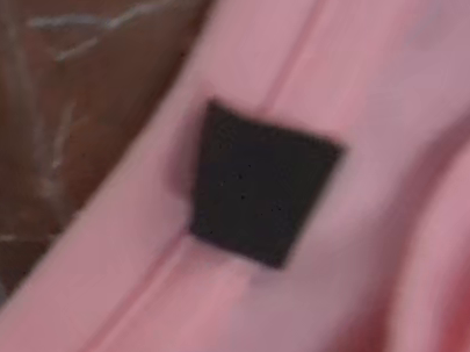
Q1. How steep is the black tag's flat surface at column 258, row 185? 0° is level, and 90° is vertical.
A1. 3 degrees

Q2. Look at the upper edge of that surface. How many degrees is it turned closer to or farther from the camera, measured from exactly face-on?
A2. 1 degree farther

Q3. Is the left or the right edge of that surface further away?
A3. right

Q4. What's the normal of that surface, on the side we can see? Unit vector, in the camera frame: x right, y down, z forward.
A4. (0.53, -0.03, -0.84)

